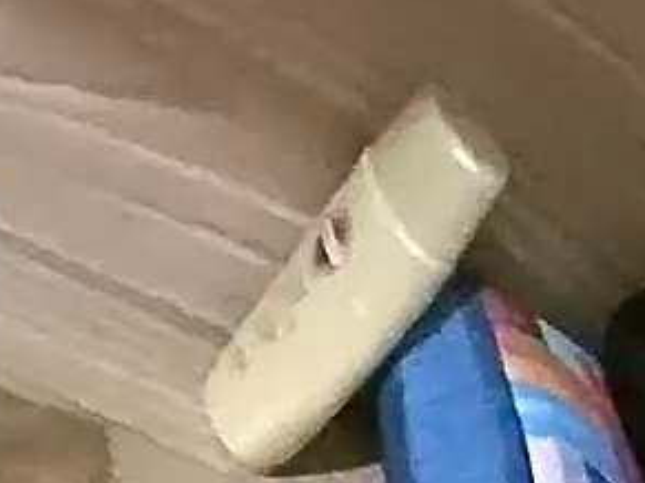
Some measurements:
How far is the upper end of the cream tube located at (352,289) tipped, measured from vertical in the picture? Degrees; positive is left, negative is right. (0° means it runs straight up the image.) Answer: -37
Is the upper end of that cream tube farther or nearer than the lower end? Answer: nearer
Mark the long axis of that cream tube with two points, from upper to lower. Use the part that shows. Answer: (469,121) and (225,450)
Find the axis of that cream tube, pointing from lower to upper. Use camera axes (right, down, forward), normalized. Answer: (0.55, -0.72, -0.42)
